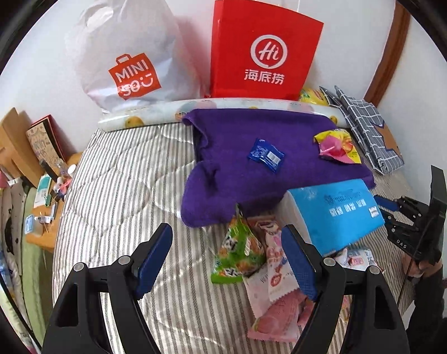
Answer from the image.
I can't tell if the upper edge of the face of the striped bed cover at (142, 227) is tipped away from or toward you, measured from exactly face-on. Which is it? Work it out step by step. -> Normal (right, down, forward): (0.08, -0.62, -0.78)
Result: away from me
